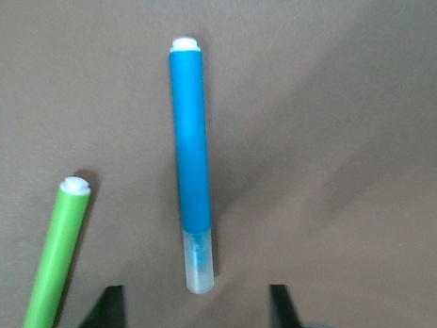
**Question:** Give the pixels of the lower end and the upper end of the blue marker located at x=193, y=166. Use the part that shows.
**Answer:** x=203, y=294 and x=182, y=37

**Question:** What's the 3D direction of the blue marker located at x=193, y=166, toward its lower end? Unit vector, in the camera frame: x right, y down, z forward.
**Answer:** x=0.06, y=0.97, z=0.23

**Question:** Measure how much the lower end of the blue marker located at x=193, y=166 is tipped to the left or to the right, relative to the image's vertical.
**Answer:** 5° right

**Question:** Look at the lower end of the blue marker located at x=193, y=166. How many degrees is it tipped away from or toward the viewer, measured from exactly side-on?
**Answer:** 15° away

